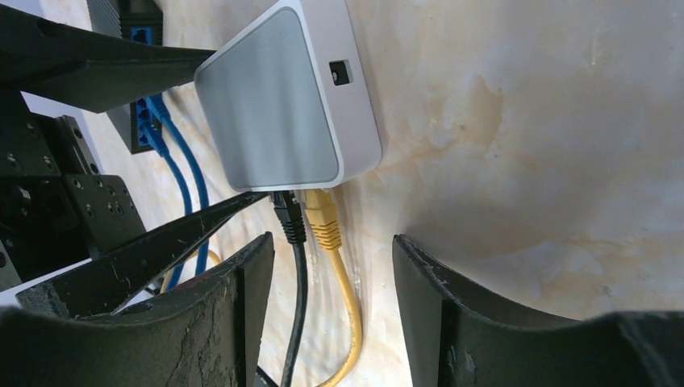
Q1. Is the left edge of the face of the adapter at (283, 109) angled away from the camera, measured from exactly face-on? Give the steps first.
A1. Normal (right, down, forward): [-0.70, 0.33, -0.64]
Result: Yes

